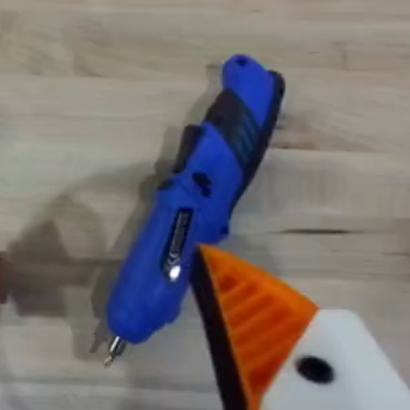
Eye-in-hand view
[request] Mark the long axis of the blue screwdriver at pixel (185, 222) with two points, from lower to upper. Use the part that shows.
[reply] (106, 366) and (271, 65)
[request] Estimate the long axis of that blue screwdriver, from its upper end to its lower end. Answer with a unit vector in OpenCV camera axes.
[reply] x=-0.46, y=0.87, z=-0.19
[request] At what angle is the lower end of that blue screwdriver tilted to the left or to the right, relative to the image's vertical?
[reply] 29° left
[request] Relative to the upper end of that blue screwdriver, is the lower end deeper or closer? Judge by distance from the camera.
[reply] closer
